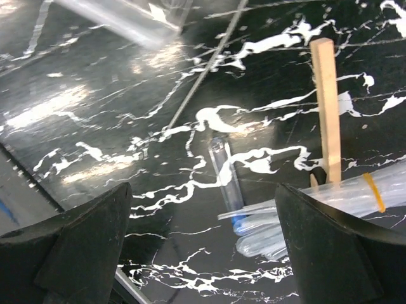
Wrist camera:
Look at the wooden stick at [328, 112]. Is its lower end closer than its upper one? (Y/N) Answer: N
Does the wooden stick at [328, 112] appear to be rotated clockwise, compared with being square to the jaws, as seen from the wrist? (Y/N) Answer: N
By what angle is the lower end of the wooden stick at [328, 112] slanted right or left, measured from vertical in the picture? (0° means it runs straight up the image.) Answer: Right by 5 deg
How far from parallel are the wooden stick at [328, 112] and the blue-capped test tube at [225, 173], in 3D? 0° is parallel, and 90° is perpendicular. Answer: 2 deg
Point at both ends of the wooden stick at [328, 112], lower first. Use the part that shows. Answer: [334, 182] and [321, 38]
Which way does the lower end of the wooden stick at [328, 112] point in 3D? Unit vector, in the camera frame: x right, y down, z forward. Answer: x=0.32, y=0.83, z=0.46
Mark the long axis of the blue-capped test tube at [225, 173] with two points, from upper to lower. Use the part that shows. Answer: [214, 137] and [237, 209]
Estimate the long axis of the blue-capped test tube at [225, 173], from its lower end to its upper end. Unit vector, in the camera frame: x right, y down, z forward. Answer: x=-0.29, y=-0.82, z=-0.49
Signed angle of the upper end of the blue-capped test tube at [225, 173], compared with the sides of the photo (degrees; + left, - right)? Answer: 17
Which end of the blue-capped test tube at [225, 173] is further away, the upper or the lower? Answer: Lower
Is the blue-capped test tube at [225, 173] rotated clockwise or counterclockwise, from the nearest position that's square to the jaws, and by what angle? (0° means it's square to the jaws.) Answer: Counterclockwise by 17 deg
